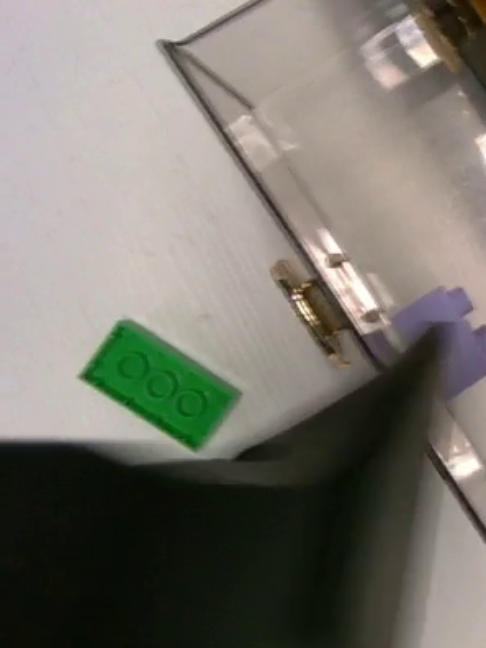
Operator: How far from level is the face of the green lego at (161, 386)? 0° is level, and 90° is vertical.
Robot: 3°
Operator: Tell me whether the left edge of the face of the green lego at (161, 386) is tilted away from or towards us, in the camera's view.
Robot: Away
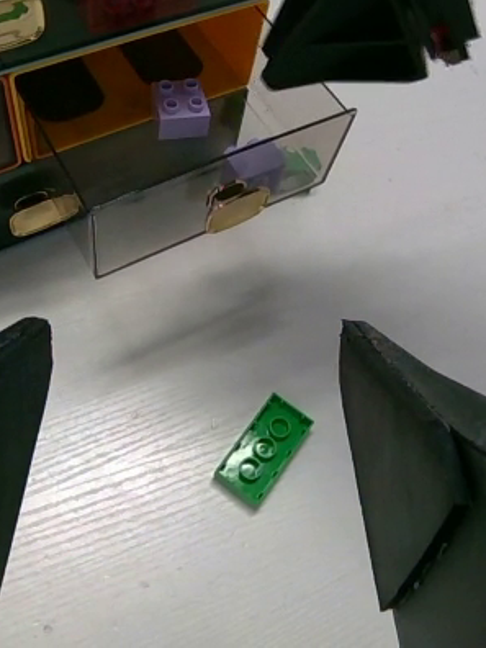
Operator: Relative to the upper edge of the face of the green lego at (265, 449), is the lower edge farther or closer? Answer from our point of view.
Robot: Closer
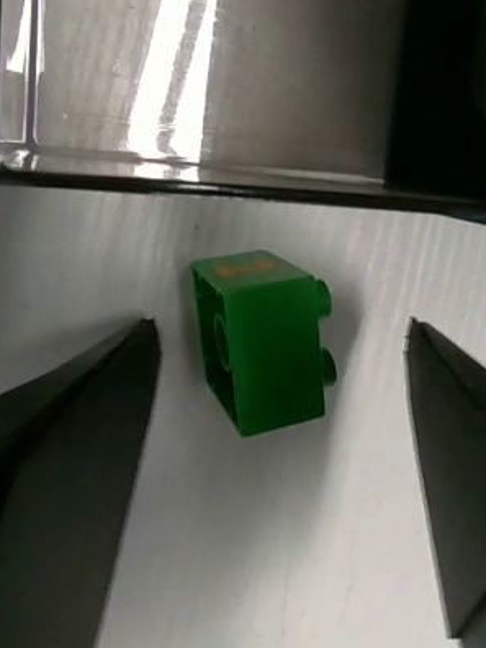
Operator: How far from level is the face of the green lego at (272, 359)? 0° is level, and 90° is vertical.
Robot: 3°
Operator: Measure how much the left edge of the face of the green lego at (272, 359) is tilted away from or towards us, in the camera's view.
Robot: 17° towards
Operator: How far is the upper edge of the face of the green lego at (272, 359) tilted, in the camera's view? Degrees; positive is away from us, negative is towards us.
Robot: -18
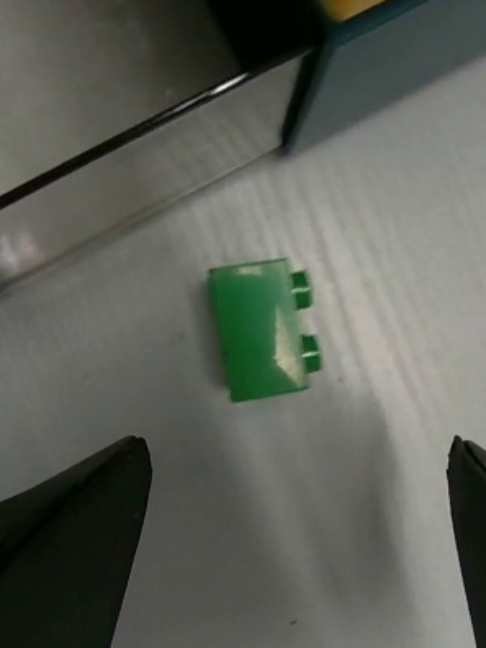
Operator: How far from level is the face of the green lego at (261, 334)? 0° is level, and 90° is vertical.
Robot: 3°
